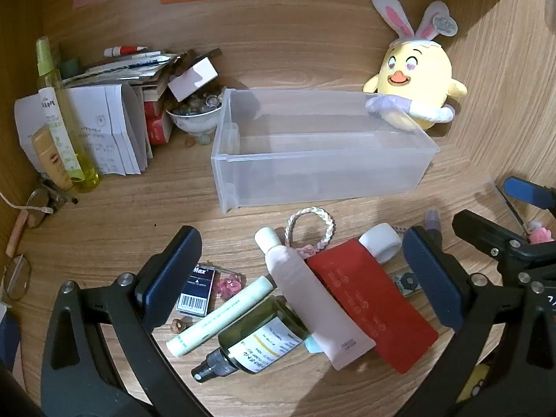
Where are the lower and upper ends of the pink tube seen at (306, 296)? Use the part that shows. (357, 359) and (260, 229)
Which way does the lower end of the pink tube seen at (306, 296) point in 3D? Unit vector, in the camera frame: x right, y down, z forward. [0.45, 0.59, -0.67]
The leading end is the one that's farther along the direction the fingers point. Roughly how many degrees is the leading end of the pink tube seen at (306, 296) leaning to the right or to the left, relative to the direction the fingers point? Left by 32 degrees
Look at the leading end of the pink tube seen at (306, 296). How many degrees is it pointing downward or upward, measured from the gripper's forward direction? Up by 15 degrees
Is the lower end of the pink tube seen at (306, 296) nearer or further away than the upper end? Nearer
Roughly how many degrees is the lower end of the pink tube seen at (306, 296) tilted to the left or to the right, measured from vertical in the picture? Right by 37 degrees
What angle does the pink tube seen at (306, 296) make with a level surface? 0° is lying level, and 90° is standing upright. 8 degrees
